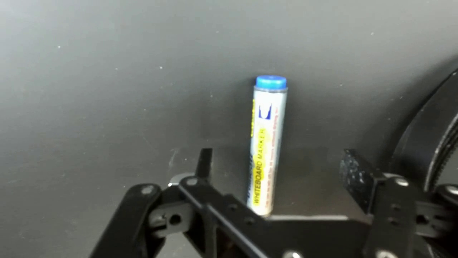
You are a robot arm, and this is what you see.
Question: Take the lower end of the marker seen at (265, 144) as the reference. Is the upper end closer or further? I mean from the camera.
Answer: Closer.

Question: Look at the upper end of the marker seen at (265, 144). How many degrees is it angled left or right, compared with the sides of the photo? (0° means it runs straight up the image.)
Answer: 5 deg right.

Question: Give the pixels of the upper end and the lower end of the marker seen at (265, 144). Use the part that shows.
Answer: (272, 75) and (259, 215)

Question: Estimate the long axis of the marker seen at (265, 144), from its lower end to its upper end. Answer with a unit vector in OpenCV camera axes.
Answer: [0.03, -0.93, -0.36]

